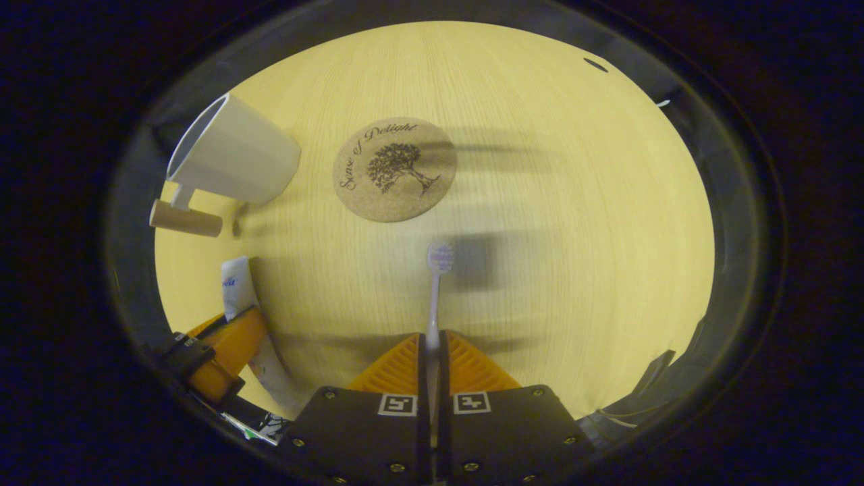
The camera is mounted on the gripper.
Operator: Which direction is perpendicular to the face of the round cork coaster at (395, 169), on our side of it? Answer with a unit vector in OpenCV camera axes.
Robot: (-0.05, -0.06, -1.00)
